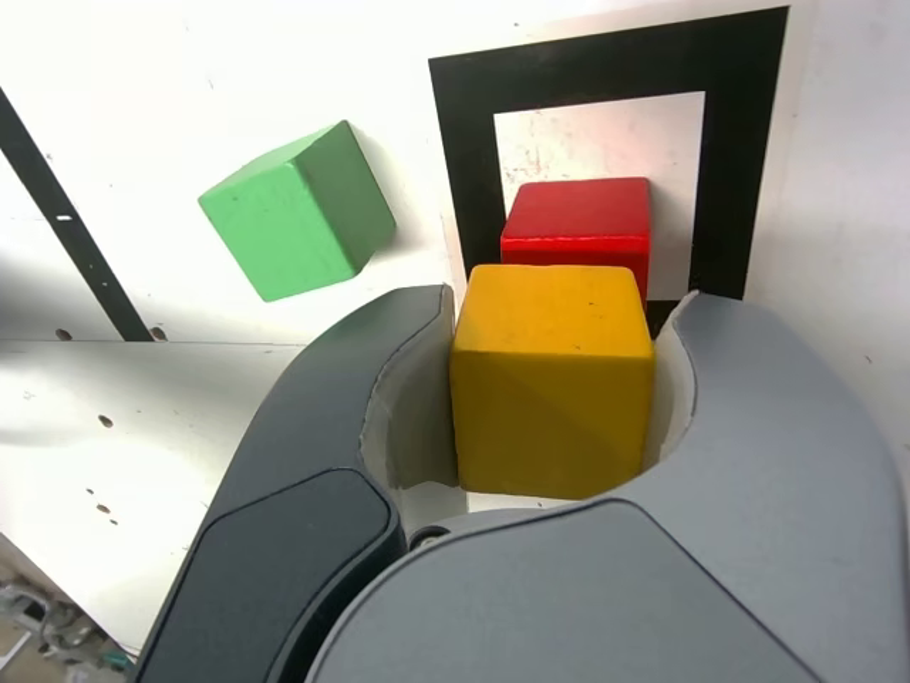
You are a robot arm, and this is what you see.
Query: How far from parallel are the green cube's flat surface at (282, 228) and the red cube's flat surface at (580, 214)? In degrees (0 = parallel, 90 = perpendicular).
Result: 88 deg
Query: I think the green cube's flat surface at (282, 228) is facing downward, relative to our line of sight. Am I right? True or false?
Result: True
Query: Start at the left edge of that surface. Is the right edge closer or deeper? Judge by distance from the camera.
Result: Closer
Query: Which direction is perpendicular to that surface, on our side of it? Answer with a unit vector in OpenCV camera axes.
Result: (-0.21, 0.58, -0.79)
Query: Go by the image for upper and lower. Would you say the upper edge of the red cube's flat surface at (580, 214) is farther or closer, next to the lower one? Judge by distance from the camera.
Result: Farther
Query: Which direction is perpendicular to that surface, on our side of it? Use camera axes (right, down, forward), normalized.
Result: (-0.14, -0.79, -0.60)
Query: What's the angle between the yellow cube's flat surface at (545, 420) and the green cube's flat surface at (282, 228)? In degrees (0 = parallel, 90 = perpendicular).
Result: 9 deg
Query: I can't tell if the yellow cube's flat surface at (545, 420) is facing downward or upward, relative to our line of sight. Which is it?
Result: Down
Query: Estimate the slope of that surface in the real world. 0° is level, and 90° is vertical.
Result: 11 deg
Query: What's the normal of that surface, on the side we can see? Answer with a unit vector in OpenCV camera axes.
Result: (-0.20, 0.45, -0.87)
